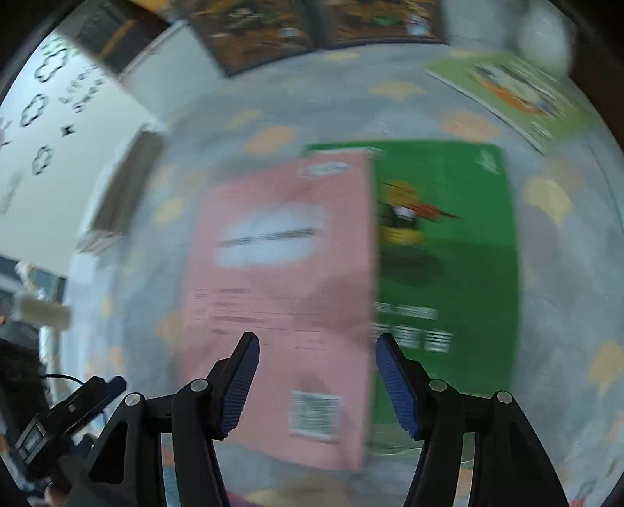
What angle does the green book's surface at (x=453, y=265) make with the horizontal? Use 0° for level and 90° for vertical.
1°.

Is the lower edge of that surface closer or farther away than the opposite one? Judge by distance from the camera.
Closer.

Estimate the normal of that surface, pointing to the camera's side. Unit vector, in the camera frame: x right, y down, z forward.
[-0.35, -0.33, -0.88]

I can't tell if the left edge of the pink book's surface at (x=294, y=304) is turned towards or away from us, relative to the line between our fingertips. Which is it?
Away.

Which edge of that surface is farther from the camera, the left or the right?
Left.

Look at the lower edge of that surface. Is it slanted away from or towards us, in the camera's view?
Towards.

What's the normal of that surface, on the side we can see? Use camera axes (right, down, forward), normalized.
[-0.34, -0.33, -0.88]

